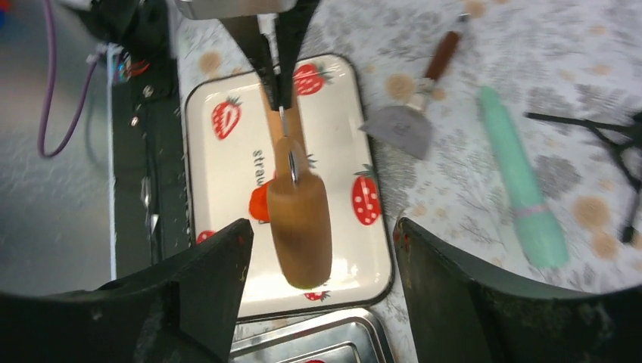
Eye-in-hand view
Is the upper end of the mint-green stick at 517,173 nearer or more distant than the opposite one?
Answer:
More distant
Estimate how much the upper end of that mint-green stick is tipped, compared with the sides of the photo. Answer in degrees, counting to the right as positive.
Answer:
-19
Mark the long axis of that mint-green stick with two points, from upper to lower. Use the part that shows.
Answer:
487,84 and 549,269
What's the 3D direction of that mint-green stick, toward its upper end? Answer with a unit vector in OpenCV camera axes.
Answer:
(-0.14, -0.94, 0.31)
